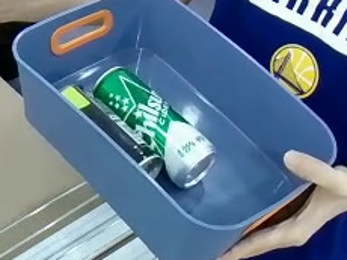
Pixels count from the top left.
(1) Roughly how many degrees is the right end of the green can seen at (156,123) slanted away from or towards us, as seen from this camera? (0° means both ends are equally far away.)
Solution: Towards by 21°.
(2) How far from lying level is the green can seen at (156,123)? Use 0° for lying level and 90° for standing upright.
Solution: 6°.
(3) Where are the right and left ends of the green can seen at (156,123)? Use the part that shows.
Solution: (207,174) and (104,73)
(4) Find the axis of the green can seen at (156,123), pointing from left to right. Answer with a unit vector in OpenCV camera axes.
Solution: [0.67, 0.67, -0.33]
